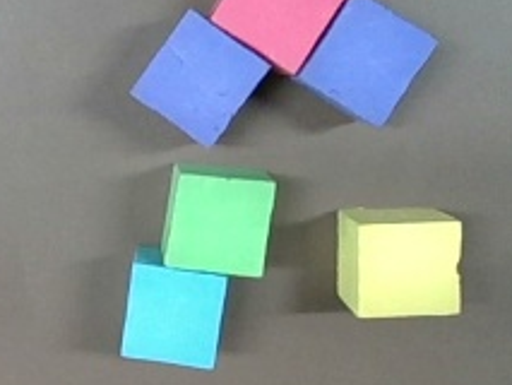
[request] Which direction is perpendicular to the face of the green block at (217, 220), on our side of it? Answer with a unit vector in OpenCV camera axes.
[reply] x=0.13, y=0.12, z=-0.98
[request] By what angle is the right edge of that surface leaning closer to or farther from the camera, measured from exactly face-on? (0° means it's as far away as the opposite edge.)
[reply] 5° farther from the camera
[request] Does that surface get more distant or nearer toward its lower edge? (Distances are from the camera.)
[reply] more distant
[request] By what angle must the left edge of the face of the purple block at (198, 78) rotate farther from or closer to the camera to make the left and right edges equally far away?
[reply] turn it 4° farther from the camera
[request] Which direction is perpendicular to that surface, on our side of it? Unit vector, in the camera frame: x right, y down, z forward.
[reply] x=0.13, y=0.13, z=-0.98
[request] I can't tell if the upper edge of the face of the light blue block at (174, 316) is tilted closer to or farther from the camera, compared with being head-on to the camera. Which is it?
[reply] closer to the camera
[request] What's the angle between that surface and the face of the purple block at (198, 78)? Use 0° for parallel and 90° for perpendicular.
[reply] 1°
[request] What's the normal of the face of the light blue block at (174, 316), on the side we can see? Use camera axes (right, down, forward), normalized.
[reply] x=0.12, y=0.12, z=-0.99
